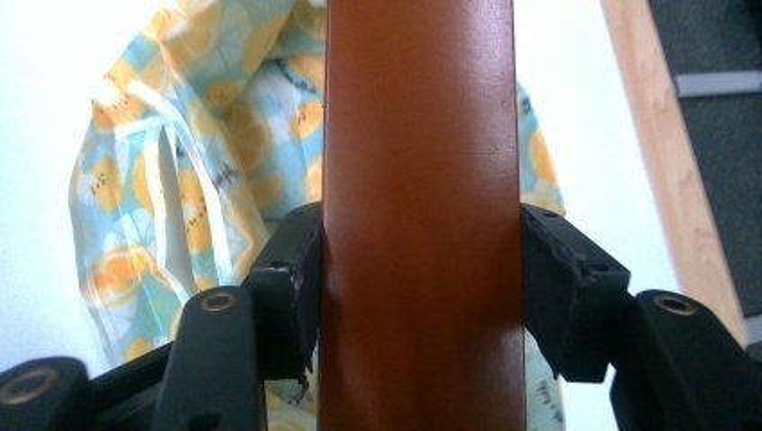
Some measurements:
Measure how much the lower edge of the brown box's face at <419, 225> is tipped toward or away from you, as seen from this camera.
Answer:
4° toward
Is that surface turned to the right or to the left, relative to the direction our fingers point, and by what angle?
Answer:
1° right
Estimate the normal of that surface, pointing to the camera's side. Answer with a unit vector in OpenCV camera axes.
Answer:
[0.02, -0.10, -0.99]
